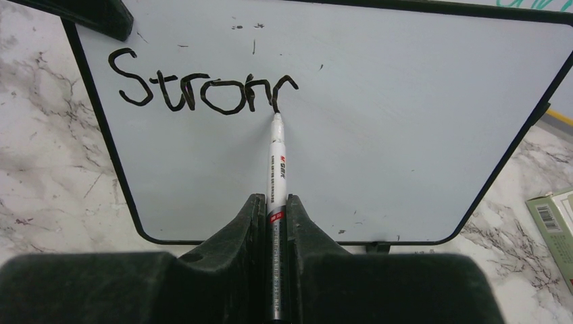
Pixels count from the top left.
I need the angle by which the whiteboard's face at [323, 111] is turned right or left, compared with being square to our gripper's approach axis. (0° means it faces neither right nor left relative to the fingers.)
Right by 3°.
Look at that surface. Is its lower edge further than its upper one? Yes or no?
Yes.
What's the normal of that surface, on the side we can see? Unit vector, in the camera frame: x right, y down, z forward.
x=0.05, y=0.60, z=-0.80
